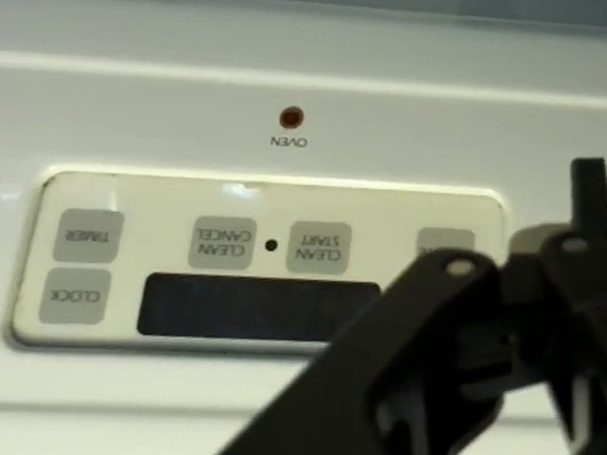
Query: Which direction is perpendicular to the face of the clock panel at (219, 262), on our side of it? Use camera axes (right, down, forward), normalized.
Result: x=-0.18, y=-0.11, z=-0.98
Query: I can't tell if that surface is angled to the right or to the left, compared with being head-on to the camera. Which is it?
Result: Left.
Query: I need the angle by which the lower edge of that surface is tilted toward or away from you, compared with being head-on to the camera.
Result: 4° toward.
